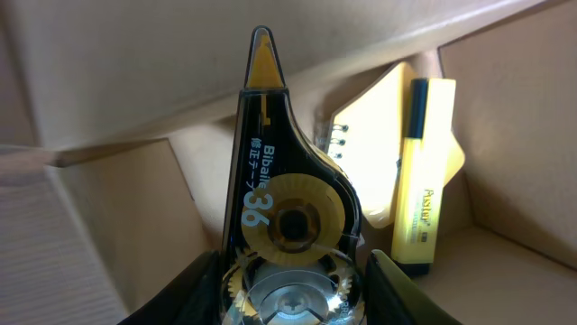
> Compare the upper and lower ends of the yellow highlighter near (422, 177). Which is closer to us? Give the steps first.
Ends: upper (435, 79); lower (409, 275)
Axis, lower to upper (right, down, forward): x=0.05, y=-0.98, z=-0.17
Result: Upper
